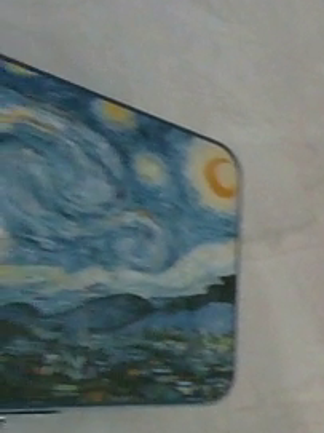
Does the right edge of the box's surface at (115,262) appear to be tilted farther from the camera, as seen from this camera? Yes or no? Yes
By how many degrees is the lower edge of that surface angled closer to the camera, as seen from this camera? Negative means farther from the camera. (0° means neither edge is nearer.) 8
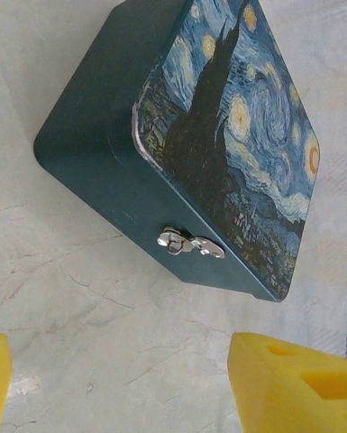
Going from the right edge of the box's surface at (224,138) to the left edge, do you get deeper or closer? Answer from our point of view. Closer
